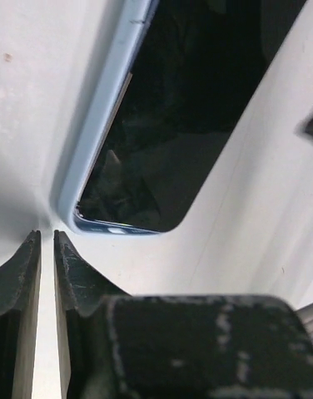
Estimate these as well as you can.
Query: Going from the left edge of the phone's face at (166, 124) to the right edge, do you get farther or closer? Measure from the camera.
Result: Farther
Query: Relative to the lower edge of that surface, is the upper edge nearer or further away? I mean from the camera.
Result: Nearer
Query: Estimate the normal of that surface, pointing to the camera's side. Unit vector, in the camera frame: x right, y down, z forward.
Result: (0.66, 0.39, -0.64)
